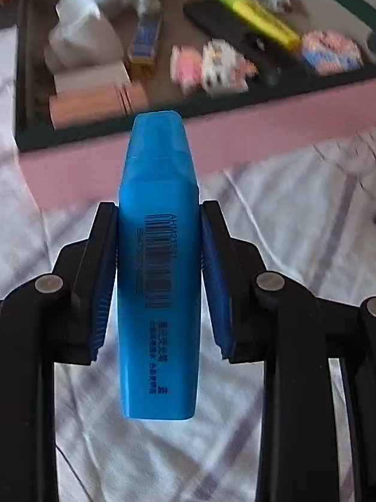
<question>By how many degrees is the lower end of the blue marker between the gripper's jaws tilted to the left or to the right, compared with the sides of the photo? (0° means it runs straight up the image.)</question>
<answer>0°</answer>
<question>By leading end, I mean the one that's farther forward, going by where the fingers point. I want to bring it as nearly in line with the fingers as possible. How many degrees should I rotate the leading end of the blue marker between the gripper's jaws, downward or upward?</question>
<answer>turn it down by 55°</answer>
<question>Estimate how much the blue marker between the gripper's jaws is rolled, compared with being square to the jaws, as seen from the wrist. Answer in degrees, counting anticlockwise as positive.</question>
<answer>0</answer>
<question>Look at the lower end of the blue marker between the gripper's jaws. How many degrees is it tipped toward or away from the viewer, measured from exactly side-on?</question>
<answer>away by 4°</answer>
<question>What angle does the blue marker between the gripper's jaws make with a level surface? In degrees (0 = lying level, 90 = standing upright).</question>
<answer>27°</answer>
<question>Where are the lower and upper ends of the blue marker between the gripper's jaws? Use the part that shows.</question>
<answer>(157,419) and (159,111)</answer>
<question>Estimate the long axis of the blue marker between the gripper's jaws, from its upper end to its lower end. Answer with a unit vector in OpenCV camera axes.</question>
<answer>(0.01, 1.00, 0.02)</answer>
